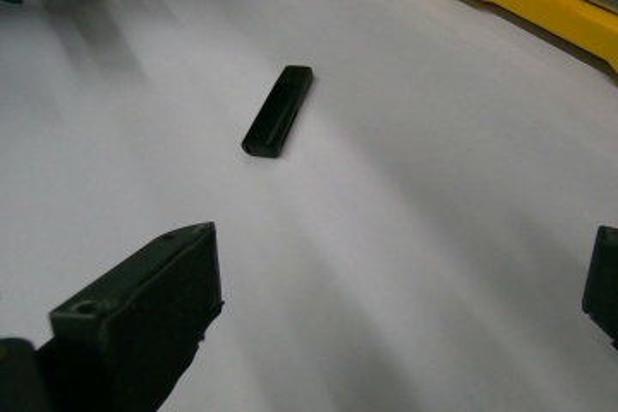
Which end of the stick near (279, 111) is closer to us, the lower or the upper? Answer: Lower.
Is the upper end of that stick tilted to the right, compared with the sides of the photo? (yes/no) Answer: Yes.
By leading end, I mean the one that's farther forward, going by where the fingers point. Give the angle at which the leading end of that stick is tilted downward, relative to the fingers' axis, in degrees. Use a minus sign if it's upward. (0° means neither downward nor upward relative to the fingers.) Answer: -39
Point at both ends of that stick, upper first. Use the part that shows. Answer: (304, 64) and (255, 157)
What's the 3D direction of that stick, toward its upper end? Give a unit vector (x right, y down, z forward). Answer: [0.31, -0.81, 0.49]
